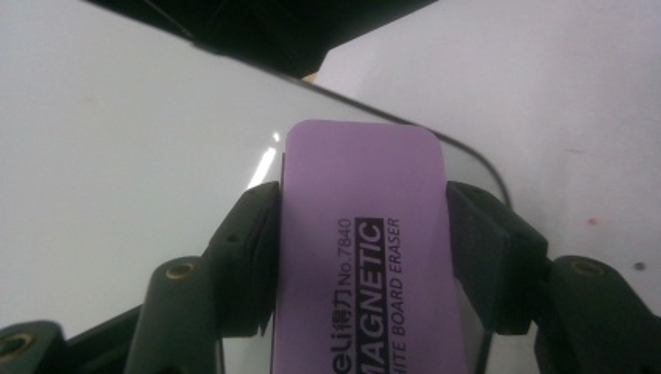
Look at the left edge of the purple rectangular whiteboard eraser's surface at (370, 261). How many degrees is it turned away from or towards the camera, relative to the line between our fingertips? 3° towards.
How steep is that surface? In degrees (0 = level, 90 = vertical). 47°.
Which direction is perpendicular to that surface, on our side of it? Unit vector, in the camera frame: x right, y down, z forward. (0.05, -0.33, -0.94)
